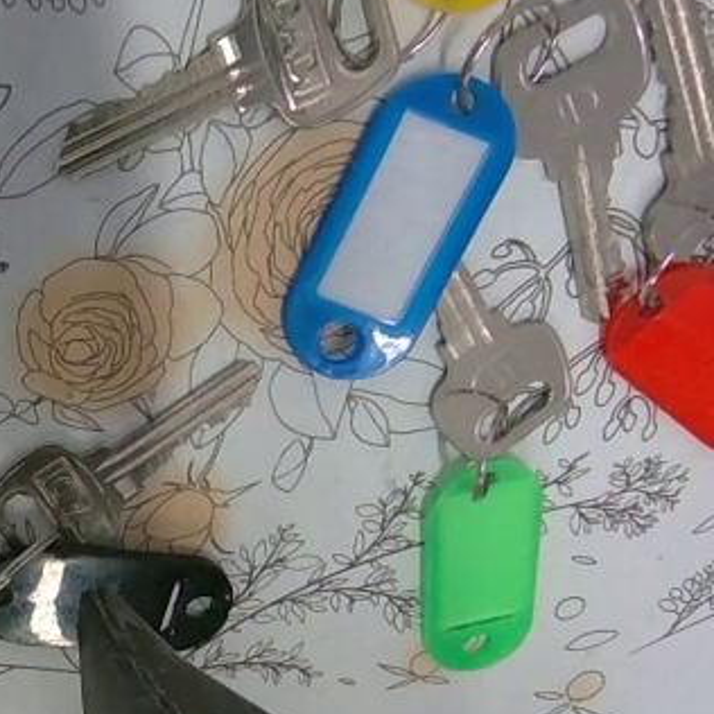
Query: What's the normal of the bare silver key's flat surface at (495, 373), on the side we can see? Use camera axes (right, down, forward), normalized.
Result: (0.45, 0.28, -0.85)
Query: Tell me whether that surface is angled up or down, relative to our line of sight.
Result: Down
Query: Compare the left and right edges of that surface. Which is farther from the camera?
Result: The right edge
